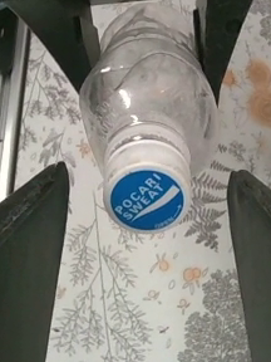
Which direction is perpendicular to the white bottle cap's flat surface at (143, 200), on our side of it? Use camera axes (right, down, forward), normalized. [0.04, 0.50, -0.87]
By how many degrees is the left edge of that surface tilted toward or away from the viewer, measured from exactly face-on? Toward the viewer by 3°.
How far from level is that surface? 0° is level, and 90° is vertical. 46°.
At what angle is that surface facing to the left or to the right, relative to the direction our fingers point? To the right by 5°.
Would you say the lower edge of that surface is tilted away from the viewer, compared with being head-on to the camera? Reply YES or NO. YES
